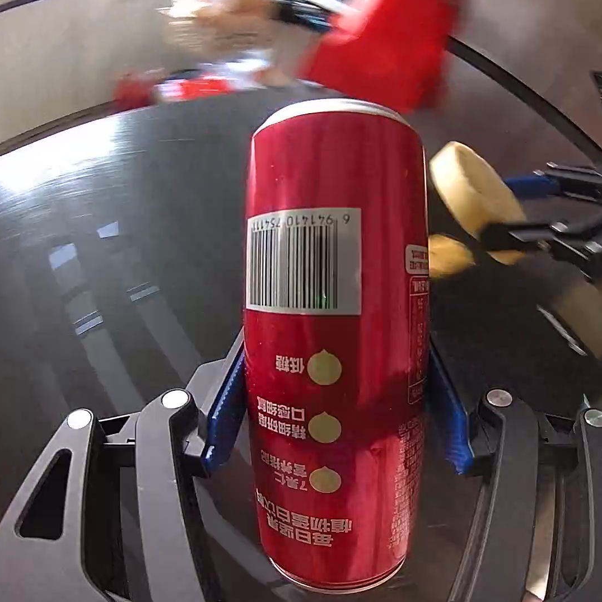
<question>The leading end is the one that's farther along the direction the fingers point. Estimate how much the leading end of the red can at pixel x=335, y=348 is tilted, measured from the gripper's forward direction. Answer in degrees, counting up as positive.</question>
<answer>70</answer>
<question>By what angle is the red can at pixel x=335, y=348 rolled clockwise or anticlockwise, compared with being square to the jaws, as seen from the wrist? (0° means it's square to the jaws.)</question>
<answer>0 degrees</answer>
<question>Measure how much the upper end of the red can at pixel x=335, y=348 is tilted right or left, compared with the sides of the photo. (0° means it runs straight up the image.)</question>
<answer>0 degrees</answer>
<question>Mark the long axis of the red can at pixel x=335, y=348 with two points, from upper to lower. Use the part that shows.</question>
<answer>x=336, y=98 and x=337, y=592</answer>
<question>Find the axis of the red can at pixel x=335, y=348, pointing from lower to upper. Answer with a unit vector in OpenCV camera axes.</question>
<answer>(0.00, -1.00, -0.05)</answer>
